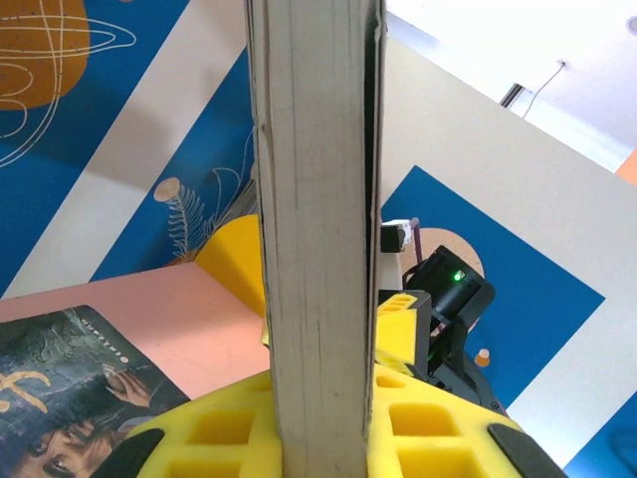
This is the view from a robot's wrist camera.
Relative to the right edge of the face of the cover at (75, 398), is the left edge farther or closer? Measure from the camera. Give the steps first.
Normal (right, down, forward): (0.66, -0.74, -0.13)
Result: Closer.
